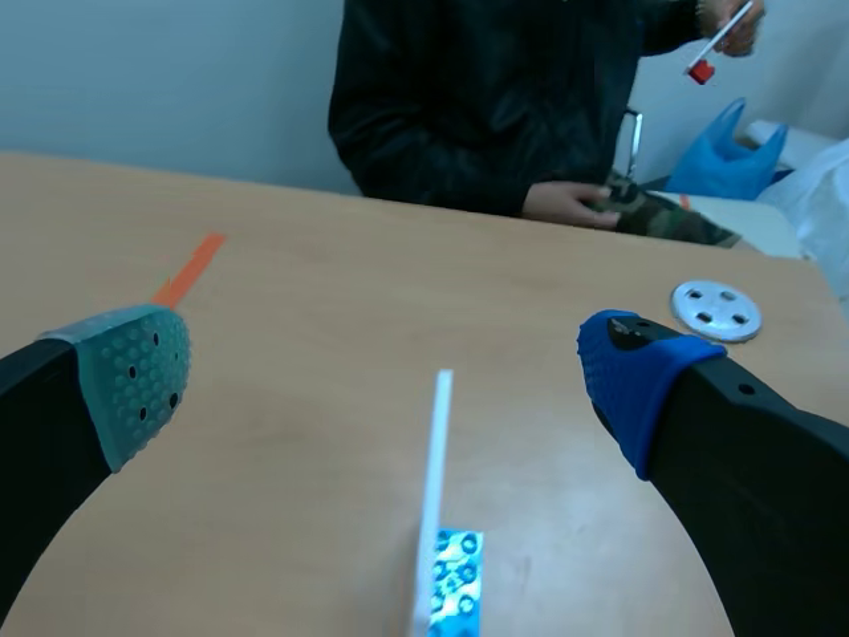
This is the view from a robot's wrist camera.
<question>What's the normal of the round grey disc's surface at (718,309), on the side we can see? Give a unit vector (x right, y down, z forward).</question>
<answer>[-0.04, -0.66, -0.75]</answer>
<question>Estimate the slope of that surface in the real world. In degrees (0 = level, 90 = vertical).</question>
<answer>4 degrees</answer>
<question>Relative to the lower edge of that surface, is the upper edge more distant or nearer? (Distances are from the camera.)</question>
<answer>more distant</answer>
